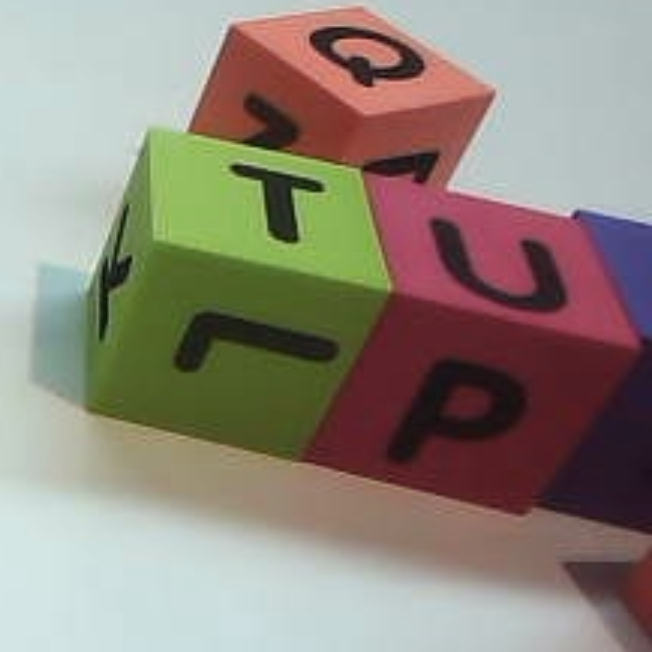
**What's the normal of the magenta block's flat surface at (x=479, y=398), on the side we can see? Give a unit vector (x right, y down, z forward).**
[0.15, 0.59, -0.80]

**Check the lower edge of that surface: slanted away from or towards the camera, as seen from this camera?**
away from the camera

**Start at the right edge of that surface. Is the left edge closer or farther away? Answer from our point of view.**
closer

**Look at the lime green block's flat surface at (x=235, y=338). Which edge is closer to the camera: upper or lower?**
the upper edge

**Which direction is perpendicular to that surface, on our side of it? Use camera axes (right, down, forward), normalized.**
[0.13, 0.59, -0.80]

